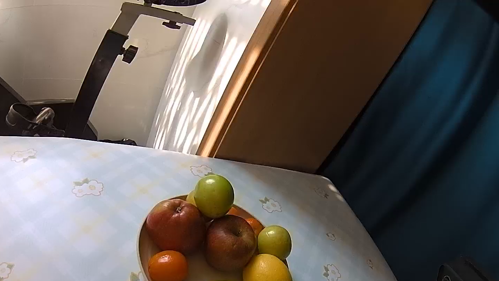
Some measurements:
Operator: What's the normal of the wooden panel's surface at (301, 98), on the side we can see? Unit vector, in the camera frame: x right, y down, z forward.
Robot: x=0.35, y=0.57, z=-0.74
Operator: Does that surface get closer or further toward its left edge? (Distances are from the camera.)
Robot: Closer
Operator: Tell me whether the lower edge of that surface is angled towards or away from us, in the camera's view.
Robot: Away
